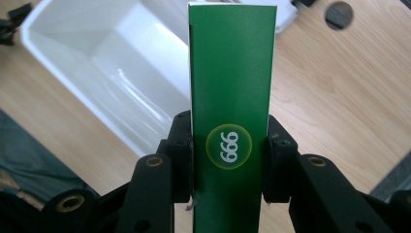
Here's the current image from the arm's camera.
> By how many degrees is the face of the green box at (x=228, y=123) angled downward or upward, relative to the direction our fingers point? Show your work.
Normal (right, down, forward): (-0.02, 0.24, -0.97)
Fingers: (-0.01, -0.31, 0.95)
Result: 4 degrees upward
